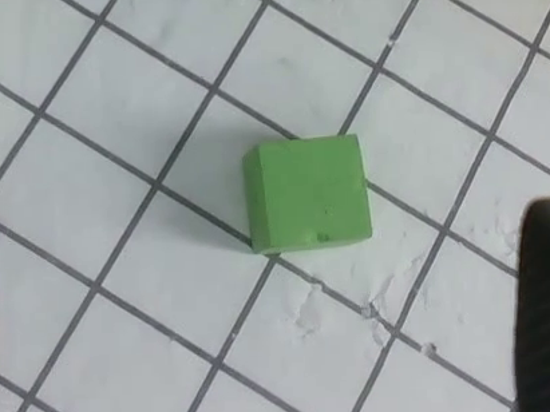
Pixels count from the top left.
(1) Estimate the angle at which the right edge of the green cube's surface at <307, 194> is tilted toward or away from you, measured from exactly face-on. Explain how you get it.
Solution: Normal (right, down, forward): (0.17, -0.13, -0.98)
Result: away by 11 deg
